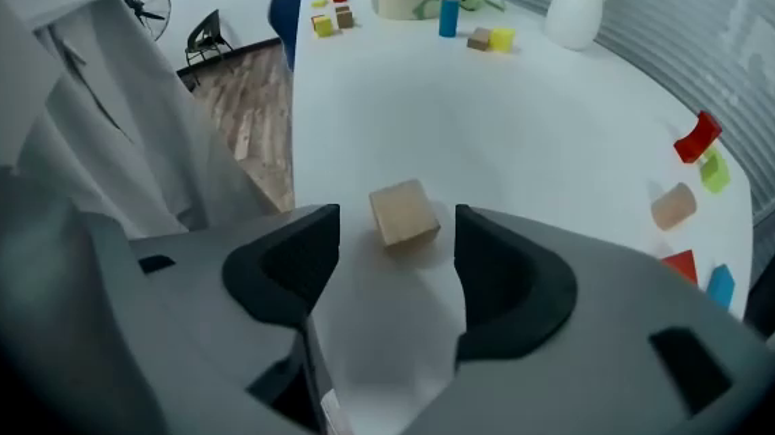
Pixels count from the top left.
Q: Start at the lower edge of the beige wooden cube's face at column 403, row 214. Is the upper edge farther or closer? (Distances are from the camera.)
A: farther
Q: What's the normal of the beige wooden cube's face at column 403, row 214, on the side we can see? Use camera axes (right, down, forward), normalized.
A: [-0.03, -0.34, -0.94]
